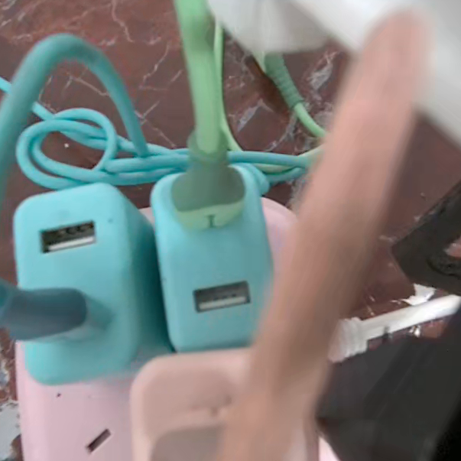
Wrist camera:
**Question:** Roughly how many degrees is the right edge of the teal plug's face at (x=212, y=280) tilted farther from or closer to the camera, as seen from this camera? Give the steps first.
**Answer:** Normal (right, down, forward): (0.03, -0.19, -0.98)
Result: 0°

